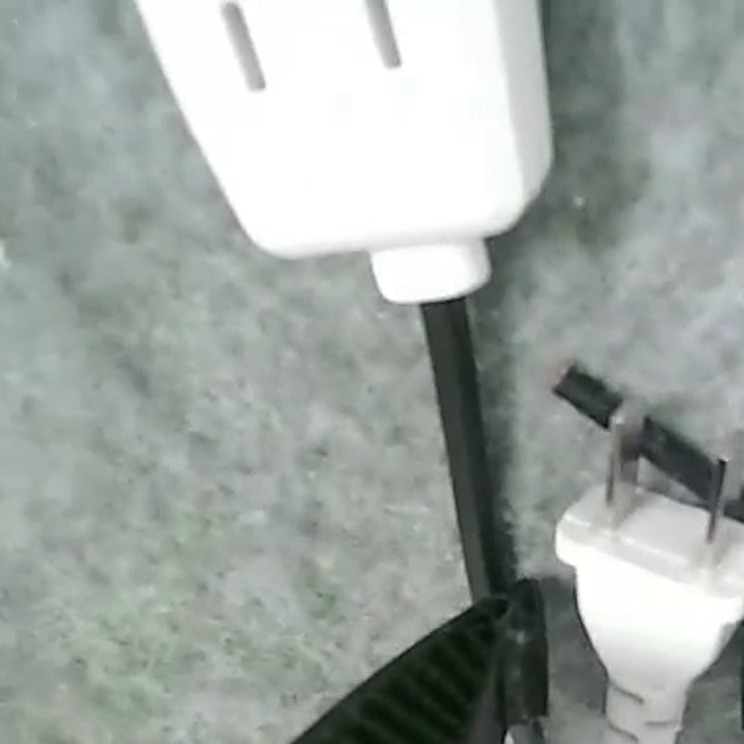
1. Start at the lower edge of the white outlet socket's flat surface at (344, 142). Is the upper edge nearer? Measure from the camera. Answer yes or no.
yes
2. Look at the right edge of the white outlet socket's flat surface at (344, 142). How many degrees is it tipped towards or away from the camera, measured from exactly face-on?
20 degrees towards
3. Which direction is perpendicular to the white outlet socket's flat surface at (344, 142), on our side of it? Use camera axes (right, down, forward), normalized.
(-0.30, 0.47, -0.83)
